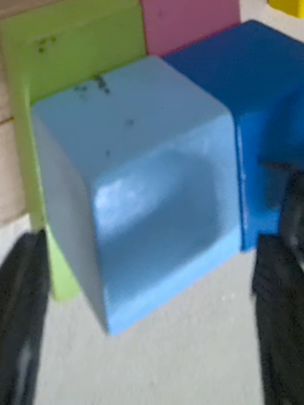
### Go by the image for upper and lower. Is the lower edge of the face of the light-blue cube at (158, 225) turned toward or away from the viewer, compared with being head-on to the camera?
Away from the viewer

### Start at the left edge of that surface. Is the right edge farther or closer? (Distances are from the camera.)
Farther

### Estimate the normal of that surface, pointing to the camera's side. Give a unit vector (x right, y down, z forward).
[0.50, 0.48, -0.72]

